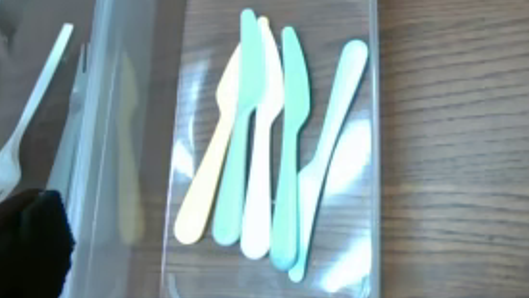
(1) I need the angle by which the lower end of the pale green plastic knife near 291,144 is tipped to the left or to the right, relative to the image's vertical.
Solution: 4 deg left.
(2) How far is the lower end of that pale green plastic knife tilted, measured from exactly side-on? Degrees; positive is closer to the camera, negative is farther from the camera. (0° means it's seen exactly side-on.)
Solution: 6
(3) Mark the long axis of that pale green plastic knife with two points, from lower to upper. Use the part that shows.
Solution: 281,270 and 300,28
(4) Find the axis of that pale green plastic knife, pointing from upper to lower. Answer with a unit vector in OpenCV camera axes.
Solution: [-0.07, 0.99, -0.10]
